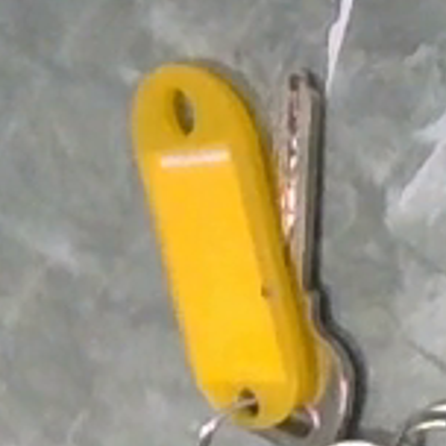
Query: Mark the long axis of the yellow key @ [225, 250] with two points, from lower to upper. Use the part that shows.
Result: [274, 425] and [174, 64]
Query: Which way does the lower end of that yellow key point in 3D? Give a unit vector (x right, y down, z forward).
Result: [0.22, 0.98, 0.05]
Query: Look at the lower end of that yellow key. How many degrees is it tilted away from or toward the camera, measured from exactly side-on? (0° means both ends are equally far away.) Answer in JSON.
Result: {"direction": "away", "degrees": 4}
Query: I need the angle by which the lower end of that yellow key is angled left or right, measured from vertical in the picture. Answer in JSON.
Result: {"direction": "right", "degrees": 16}
